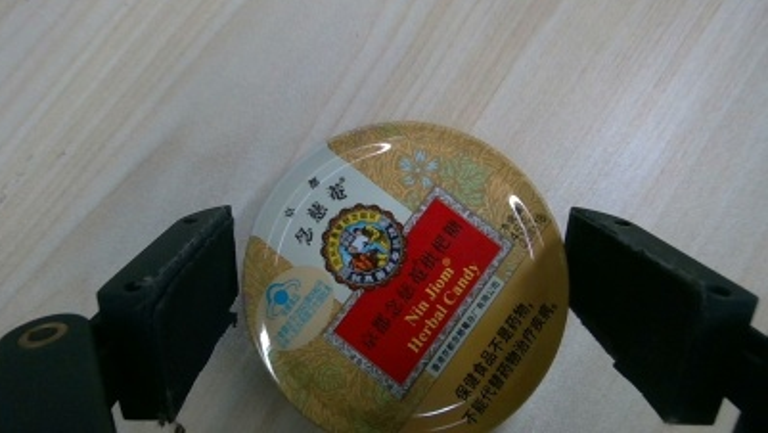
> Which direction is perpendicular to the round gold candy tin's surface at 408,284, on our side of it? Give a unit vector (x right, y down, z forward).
x=0.06, y=-0.09, z=-0.99
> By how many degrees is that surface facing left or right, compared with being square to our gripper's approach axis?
Right by 1 degree.
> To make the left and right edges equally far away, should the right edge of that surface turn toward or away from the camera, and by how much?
Turn it toward the camera by 7 degrees.
